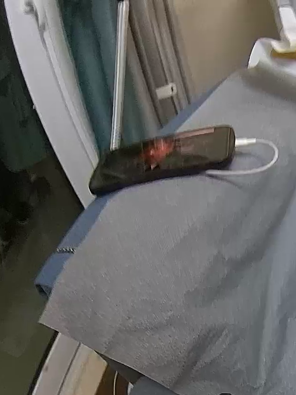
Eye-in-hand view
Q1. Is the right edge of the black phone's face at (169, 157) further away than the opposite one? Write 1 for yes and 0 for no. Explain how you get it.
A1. Normal (right, down, forward): (-0.31, -0.75, -0.58)
Result: 0

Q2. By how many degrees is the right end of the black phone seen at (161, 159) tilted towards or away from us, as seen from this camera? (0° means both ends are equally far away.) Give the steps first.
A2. Ends: right (236, 143); left (88, 181)
Axis, left to right (right, down, forward): (0.95, -0.21, -0.25)
Result: Towards us by 12°

